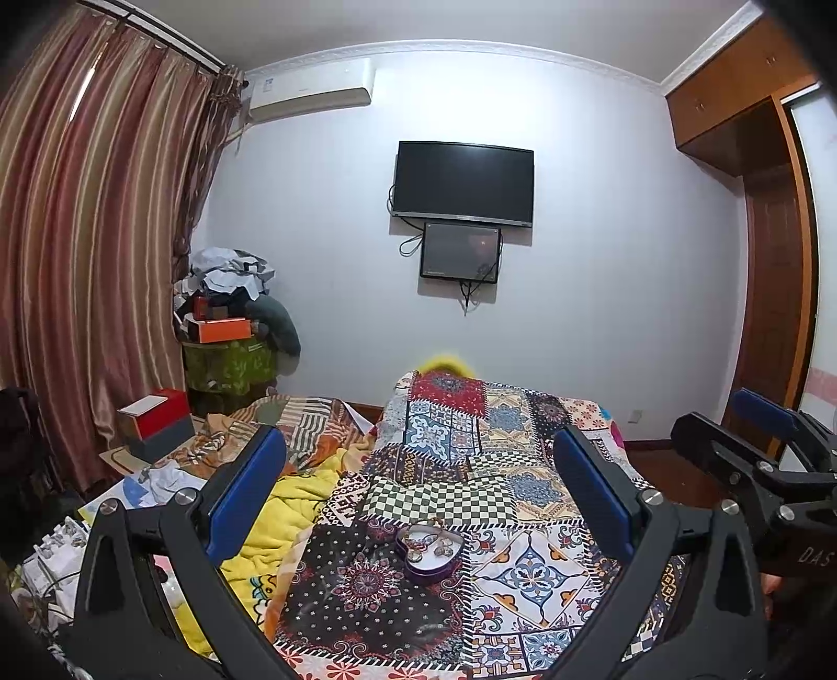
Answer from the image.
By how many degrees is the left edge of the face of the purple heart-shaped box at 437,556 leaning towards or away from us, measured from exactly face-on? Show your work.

Normal (right, down, forward): (-0.09, -0.98, -0.16)
Result: 5 deg away.

